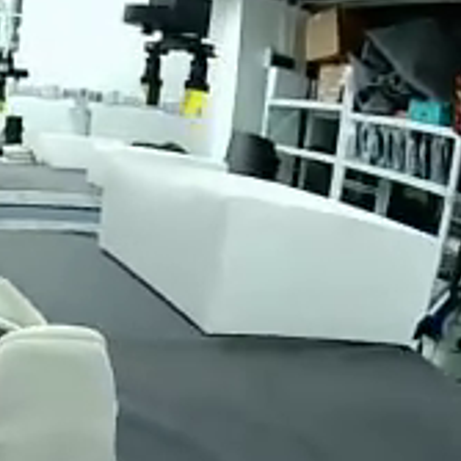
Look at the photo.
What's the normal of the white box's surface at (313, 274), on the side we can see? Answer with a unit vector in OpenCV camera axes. (0.48, 0.24, -0.85)
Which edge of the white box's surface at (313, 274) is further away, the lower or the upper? lower
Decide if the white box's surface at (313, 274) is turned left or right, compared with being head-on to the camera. right
